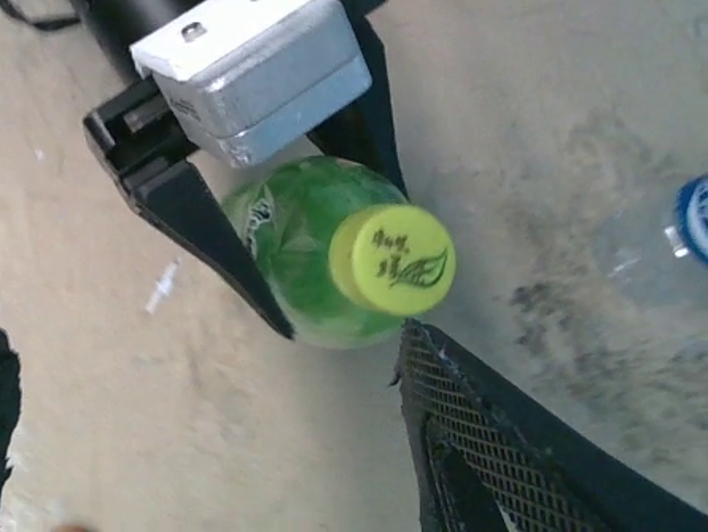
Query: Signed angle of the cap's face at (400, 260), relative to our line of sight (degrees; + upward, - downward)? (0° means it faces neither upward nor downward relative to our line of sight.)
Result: -6
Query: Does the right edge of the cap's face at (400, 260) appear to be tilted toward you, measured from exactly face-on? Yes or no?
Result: no
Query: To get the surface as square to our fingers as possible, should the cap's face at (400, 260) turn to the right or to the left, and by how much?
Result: turn it 9° left
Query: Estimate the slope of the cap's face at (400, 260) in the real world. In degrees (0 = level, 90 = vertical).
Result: 20°
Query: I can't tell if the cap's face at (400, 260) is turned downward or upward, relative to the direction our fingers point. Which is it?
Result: up
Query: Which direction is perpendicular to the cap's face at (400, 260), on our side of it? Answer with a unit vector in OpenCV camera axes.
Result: x=0.35, y=0.11, z=-0.93
